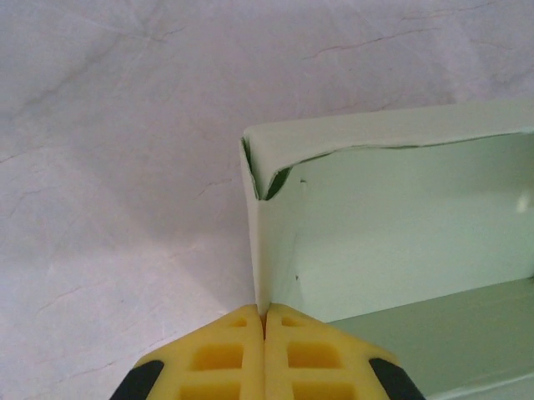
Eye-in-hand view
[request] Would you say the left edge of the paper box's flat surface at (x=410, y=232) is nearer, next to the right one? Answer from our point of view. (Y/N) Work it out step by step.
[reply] Normal (right, down, forward): [0.23, 0.21, -0.95]
Result: Y
